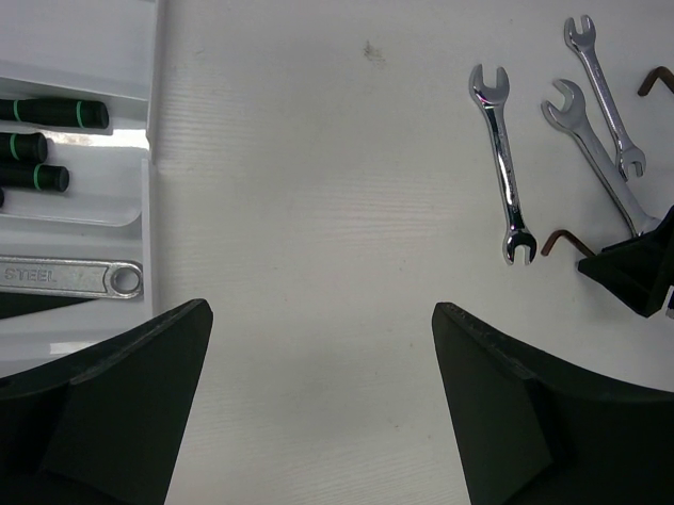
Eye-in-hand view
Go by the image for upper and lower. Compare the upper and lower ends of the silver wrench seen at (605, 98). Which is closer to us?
The upper end.
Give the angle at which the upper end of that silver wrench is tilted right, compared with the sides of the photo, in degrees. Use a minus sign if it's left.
-22
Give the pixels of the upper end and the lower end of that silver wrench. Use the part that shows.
(572, 16) and (637, 177)
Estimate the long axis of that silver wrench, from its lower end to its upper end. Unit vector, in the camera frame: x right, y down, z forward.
[-0.51, -0.84, -0.19]
